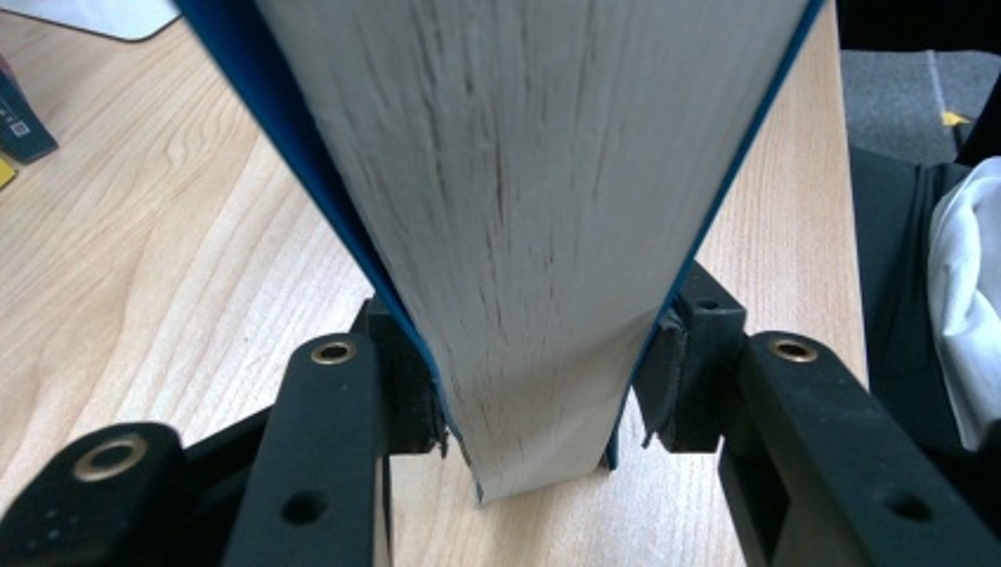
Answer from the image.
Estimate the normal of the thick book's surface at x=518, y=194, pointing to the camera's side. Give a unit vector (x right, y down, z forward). x=0.18, y=0.75, z=-0.64
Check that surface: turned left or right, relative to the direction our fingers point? right
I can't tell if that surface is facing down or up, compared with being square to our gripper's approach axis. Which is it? down
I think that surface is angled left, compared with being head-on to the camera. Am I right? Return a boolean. false
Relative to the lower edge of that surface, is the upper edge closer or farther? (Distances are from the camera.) closer
